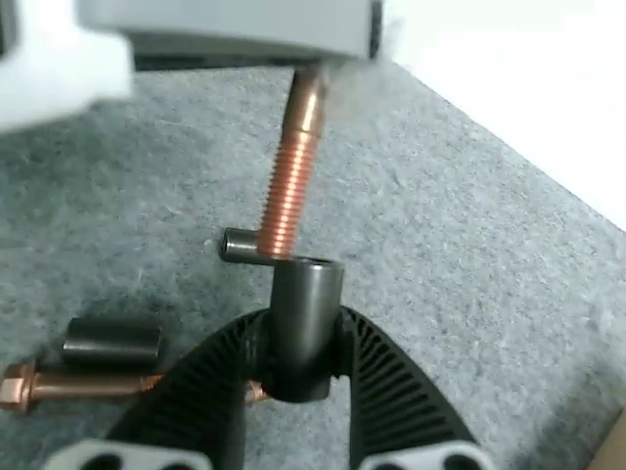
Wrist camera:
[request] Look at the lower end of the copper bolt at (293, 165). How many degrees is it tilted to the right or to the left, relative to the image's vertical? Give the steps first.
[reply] Ends: lower (273, 257); upper (314, 66)
Result: left by 12°
